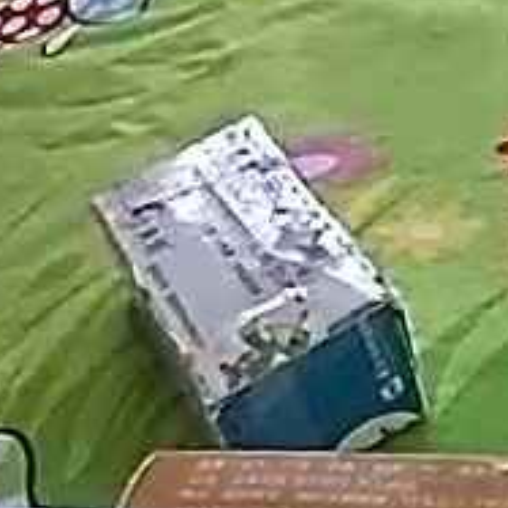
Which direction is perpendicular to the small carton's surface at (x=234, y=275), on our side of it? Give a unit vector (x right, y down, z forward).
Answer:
(-0.34, -0.76, -0.56)
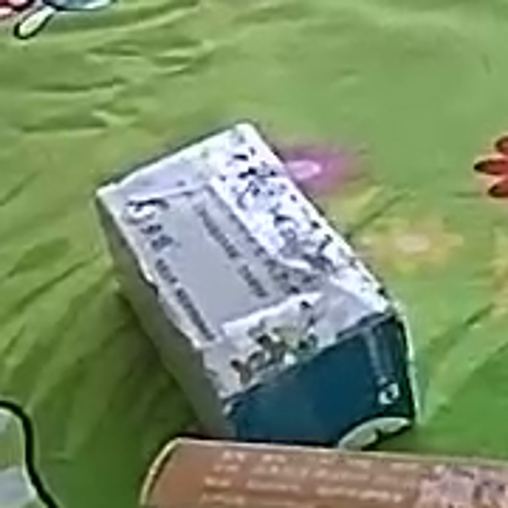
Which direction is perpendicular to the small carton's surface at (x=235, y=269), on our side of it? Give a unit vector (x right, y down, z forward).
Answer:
(-0.26, -0.76, -0.59)
